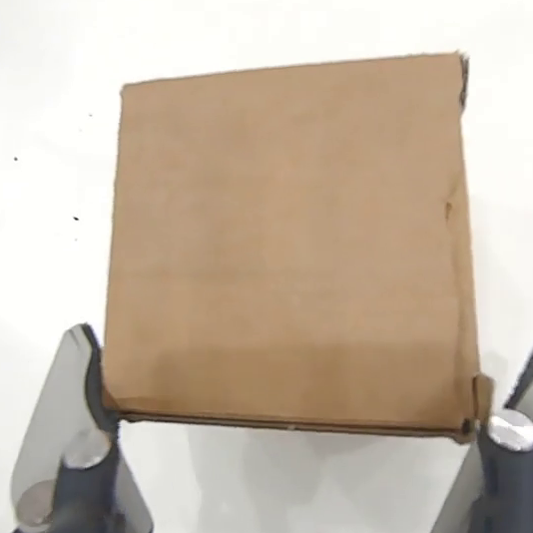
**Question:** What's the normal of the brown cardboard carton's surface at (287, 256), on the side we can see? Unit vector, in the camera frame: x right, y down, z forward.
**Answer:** x=-0.26, y=-0.20, z=-0.94

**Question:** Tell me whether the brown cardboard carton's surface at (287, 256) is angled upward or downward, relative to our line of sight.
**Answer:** up

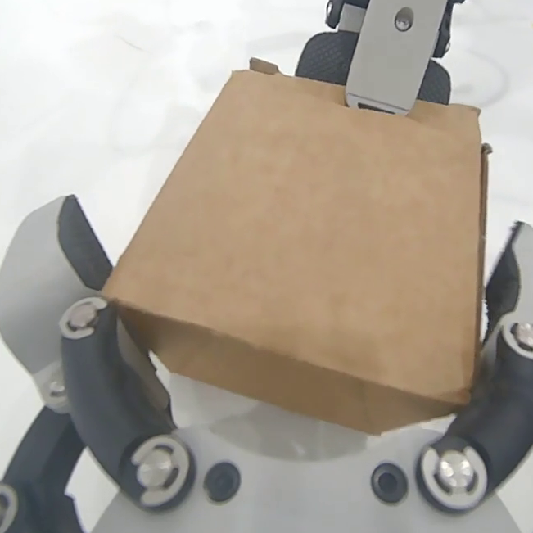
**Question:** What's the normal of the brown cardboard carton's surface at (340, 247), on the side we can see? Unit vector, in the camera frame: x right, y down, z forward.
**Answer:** x=0.00, y=-0.42, z=-0.91

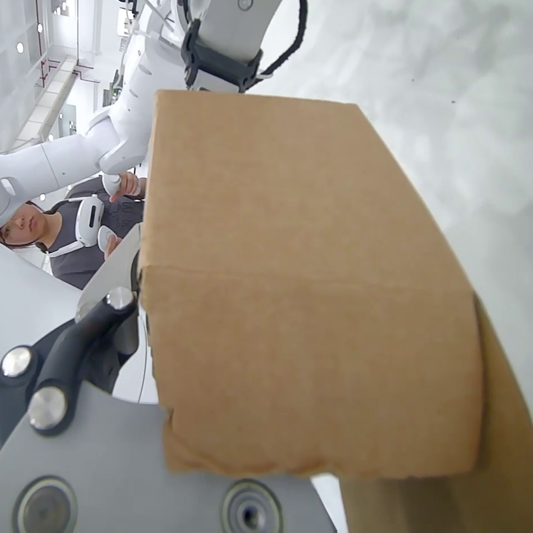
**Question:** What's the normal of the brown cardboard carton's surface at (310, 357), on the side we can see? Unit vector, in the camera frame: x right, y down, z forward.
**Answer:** x=0.35, y=-0.19, z=-0.92

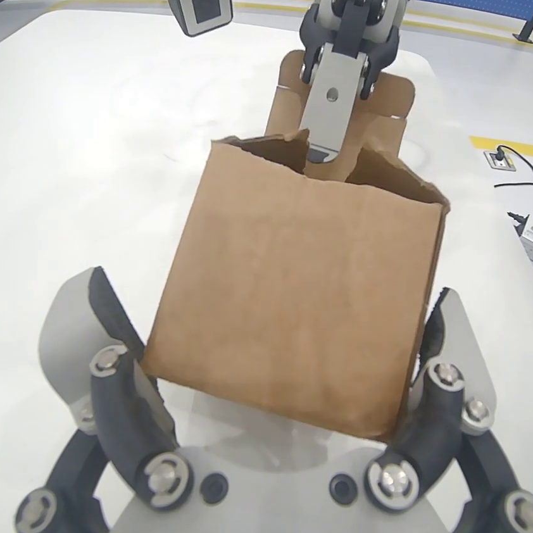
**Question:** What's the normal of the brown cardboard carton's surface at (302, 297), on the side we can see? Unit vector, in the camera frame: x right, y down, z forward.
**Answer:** x=-0.07, y=-0.19, z=-0.98

